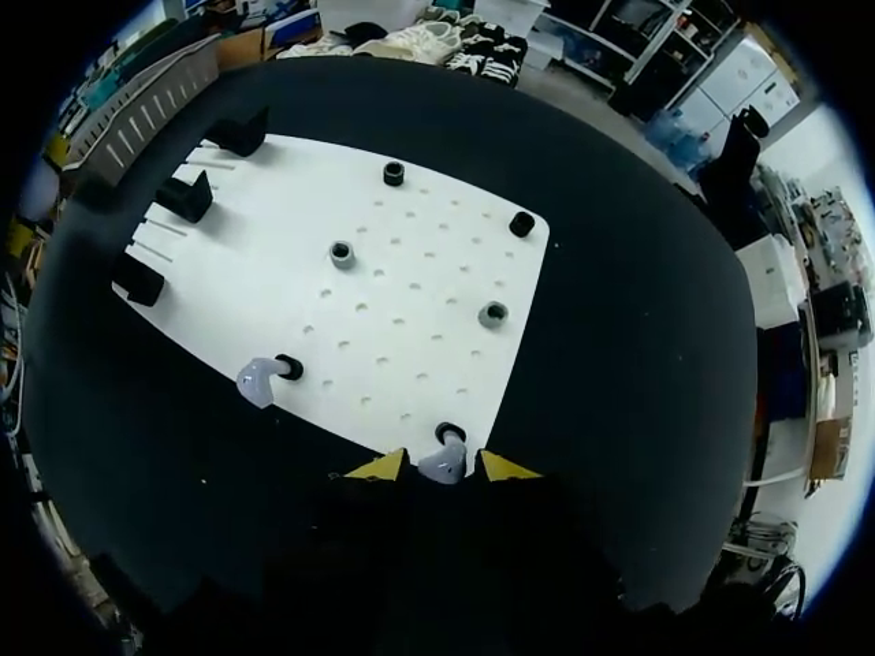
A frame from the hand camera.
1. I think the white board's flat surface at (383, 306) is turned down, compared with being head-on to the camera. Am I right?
no
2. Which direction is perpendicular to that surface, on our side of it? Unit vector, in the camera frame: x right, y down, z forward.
[0.14, -0.23, -0.96]
